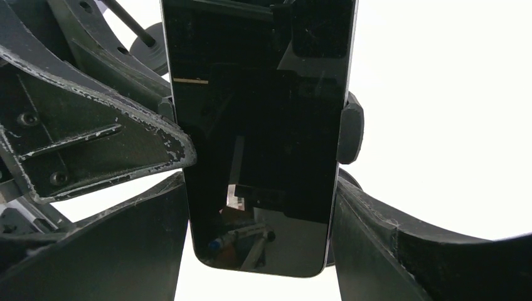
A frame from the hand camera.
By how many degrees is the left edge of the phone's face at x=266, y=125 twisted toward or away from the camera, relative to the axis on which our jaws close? 6° away
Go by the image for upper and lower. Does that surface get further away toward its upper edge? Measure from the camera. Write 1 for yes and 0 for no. 0
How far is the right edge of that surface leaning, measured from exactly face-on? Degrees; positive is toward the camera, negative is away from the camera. 5
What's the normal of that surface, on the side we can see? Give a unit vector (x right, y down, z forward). [-0.09, 0.38, -0.92]
